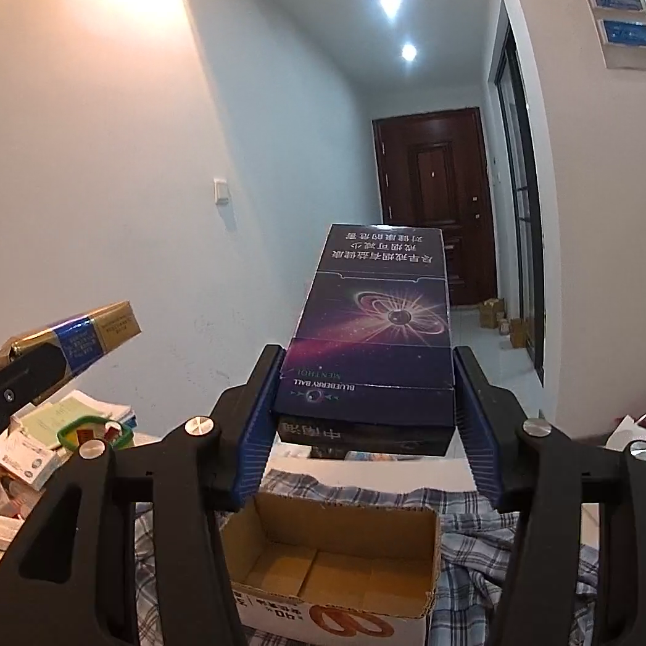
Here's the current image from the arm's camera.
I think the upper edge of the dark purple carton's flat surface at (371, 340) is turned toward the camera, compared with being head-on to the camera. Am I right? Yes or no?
No.
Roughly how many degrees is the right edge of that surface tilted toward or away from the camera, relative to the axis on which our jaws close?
Toward by 1 deg.
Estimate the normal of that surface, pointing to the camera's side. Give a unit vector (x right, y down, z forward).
[-0.09, -0.68, -0.73]
